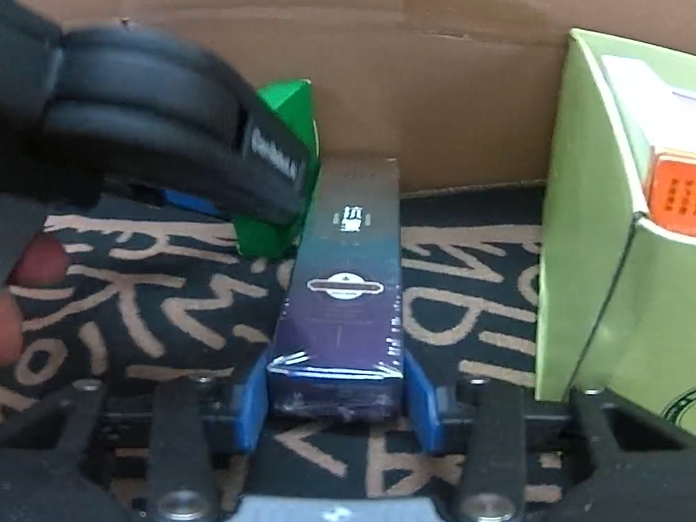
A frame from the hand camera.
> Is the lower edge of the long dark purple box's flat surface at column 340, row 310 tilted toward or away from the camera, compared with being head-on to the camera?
Toward the camera
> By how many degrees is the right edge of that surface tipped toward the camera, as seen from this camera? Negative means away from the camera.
1
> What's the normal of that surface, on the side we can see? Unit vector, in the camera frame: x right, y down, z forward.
[0.00, -0.82, -0.57]
